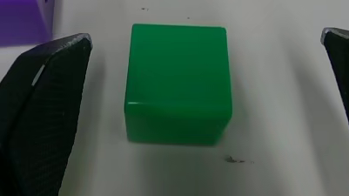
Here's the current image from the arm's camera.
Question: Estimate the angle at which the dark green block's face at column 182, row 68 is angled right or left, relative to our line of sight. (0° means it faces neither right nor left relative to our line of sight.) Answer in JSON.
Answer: {"direction": "right", "degrees": 6}

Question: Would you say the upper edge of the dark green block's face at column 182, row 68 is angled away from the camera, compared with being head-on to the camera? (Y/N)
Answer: Y

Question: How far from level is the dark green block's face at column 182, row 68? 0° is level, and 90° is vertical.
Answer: 2°

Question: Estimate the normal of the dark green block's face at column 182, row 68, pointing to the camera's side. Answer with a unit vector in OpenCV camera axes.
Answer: (0.08, -0.39, -0.92)

